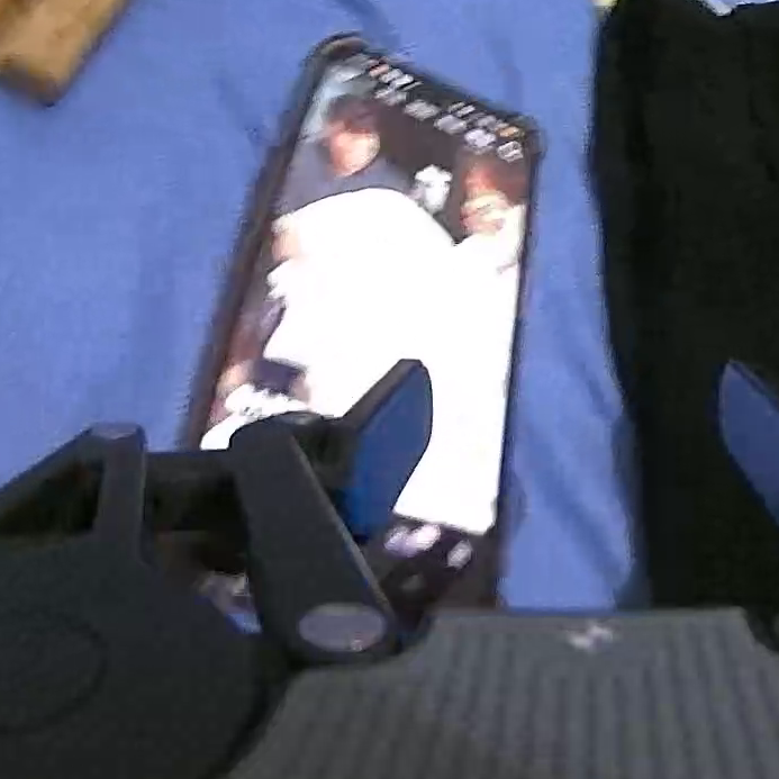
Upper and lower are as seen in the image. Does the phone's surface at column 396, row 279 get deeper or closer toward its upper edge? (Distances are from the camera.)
Deeper
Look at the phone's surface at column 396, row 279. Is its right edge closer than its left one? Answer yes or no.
No
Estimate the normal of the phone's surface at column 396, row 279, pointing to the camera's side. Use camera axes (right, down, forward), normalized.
x=0.37, y=-0.35, z=-0.86
